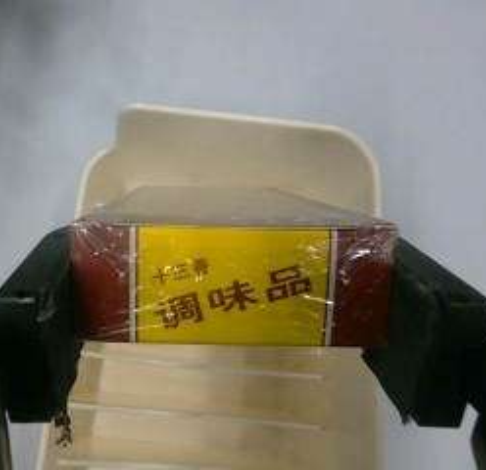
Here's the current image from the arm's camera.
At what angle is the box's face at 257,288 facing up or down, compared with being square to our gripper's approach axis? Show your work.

Normal (right, down, forward): [0.14, 0.23, -0.96]
Fingers: [-0.15, -0.31, 0.94]
Result: up by 5 degrees

